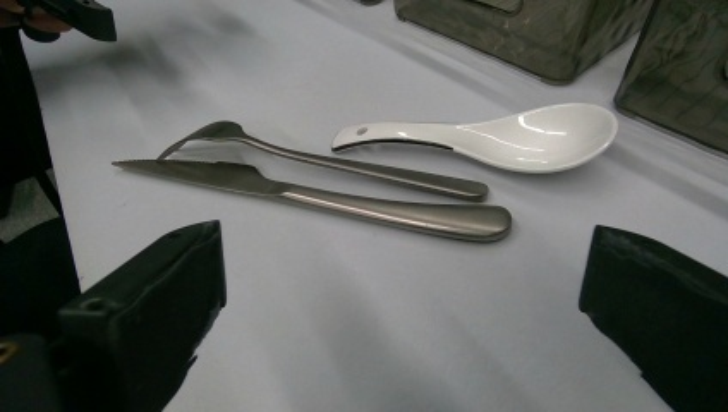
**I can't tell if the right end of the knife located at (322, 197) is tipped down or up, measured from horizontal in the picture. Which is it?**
down

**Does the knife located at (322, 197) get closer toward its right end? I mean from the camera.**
yep

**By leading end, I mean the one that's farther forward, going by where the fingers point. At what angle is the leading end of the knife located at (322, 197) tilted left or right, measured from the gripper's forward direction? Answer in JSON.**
{"direction": "left", "degrees": 66}

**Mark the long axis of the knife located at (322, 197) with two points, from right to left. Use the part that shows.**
(508, 234) and (113, 156)

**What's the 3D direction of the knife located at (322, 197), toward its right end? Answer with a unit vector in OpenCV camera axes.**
(0.91, 0.18, -0.36)

